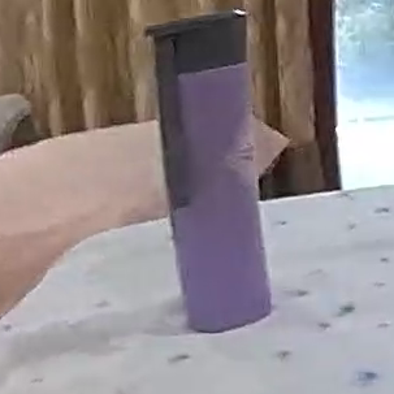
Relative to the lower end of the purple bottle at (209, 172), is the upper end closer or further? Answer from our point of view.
Closer.
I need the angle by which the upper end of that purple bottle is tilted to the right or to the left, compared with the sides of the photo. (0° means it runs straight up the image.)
7° left.
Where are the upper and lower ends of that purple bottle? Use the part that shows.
(197, 14) and (234, 329)
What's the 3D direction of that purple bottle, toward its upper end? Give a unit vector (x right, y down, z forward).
(-0.17, -0.96, -0.23)
